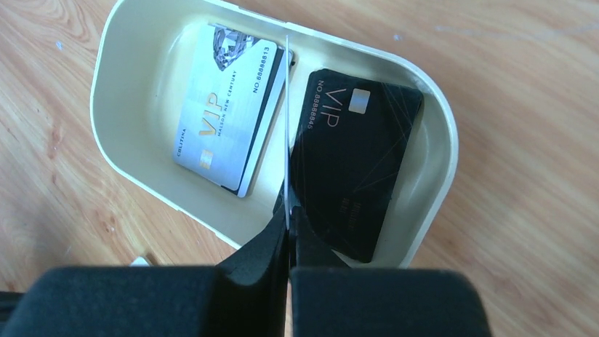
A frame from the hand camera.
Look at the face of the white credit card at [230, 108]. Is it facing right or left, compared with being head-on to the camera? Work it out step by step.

Normal (right, down, forward): (-0.39, 0.09, -0.92)
Result: Left

